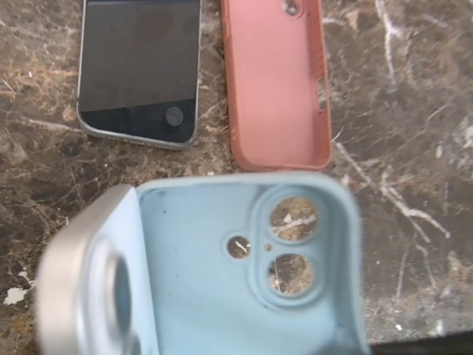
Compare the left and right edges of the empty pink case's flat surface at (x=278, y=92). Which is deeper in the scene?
the right edge
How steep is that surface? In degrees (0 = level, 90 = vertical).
0°
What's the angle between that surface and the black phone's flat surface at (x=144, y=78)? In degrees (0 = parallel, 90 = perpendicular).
1°
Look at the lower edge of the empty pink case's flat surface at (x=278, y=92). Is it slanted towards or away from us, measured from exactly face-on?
towards us
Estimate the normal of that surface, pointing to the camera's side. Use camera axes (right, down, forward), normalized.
[0.57, -0.25, -0.78]
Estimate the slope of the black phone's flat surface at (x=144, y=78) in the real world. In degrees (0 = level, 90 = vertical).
1°
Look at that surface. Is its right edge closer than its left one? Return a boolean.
false
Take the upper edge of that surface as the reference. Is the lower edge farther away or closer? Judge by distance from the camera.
closer
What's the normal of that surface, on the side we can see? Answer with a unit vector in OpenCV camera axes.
[0.56, -0.26, -0.79]
